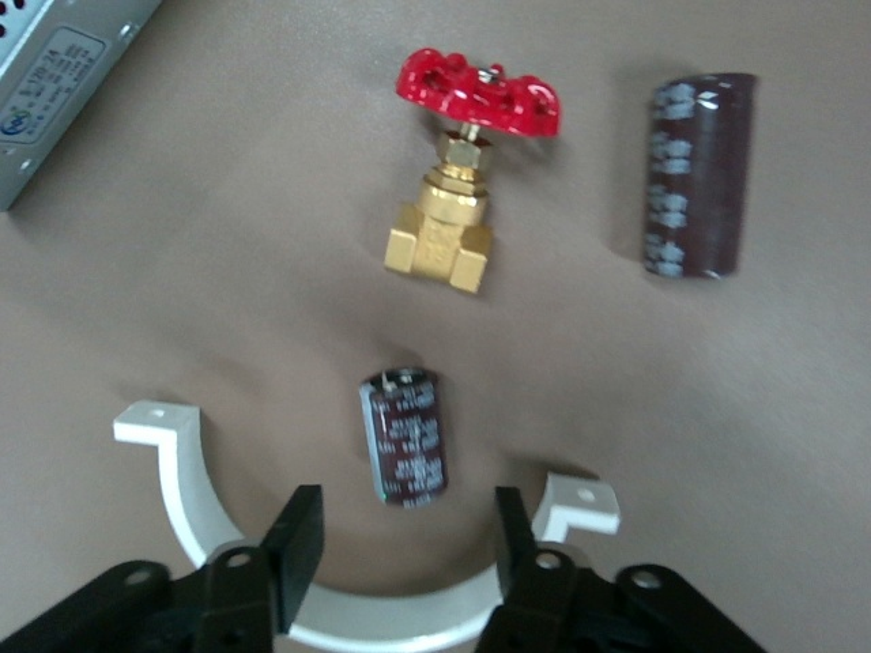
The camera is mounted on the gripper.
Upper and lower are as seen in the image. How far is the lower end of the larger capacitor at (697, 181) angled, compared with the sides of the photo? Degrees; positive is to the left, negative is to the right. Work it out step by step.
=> Ends: lower (691, 279); upper (703, 74)
Result: 4
